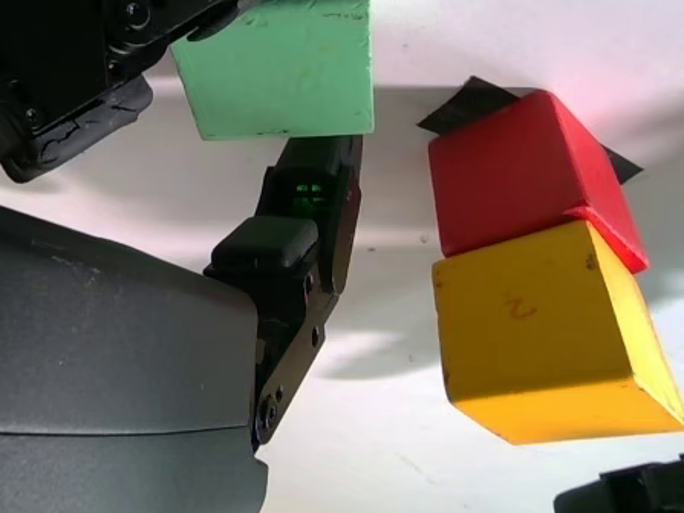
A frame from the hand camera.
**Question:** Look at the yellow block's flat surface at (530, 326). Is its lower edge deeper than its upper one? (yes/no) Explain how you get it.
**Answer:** Normal (right, down, forward): x=-0.57, y=-0.38, z=-0.73
Result: No

